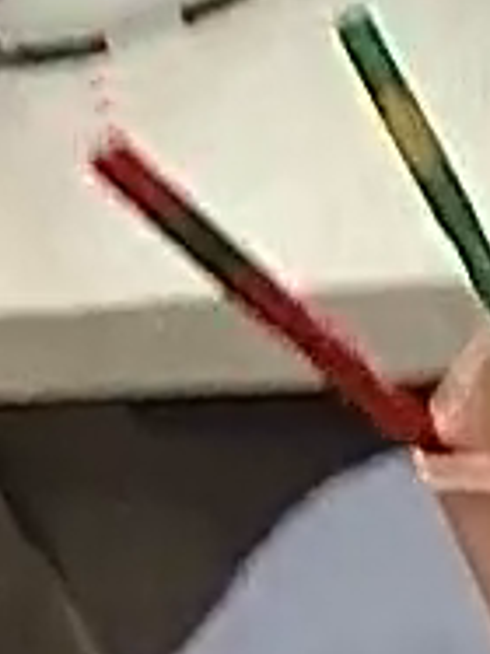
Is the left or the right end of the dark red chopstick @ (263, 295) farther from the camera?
The right end
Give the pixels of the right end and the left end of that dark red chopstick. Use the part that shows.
(433, 447) and (96, 141)
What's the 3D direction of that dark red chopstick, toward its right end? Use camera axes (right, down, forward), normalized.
x=0.70, y=0.61, z=0.37
